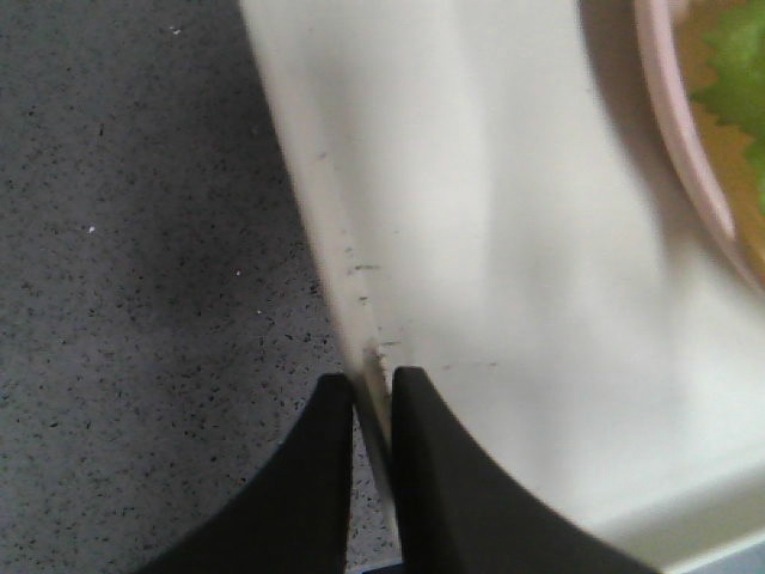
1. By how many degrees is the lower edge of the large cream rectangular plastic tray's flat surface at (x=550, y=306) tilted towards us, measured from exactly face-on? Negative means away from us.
-7
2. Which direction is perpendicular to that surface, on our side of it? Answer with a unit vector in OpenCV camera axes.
[0.00, 0.09, -1.00]
